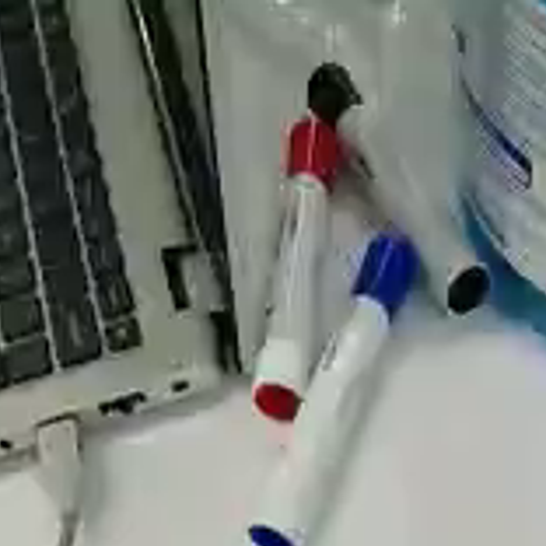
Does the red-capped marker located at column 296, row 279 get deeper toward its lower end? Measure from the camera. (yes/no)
no
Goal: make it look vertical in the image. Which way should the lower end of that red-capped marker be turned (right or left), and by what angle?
turn it 7 deg right
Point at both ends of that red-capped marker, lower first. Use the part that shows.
column 279, row 420 and column 316, row 117
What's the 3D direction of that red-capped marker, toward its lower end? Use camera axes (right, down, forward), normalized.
x=-0.13, y=0.64, z=-0.76
